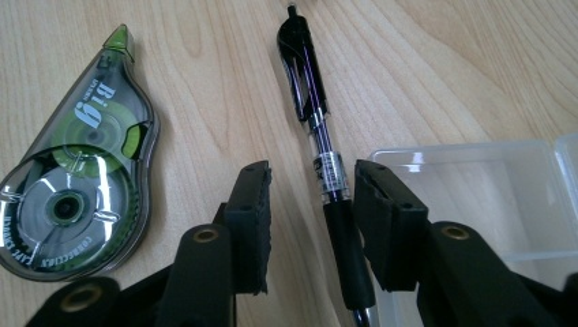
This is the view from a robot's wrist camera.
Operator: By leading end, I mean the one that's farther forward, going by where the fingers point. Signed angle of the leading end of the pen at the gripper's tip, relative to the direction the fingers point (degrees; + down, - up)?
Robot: -57
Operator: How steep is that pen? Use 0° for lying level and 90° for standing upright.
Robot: 1 deg
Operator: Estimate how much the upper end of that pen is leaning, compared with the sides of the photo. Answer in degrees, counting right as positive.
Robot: -14
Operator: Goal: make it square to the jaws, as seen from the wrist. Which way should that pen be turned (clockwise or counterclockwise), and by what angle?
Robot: turn it clockwise by 14 deg
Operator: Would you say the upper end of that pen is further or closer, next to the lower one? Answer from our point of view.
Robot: further
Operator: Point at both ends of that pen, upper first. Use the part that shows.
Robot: column 286, row 7 and column 367, row 325
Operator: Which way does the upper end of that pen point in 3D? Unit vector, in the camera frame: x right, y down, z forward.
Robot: x=-0.21, y=-0.94, z=0.26
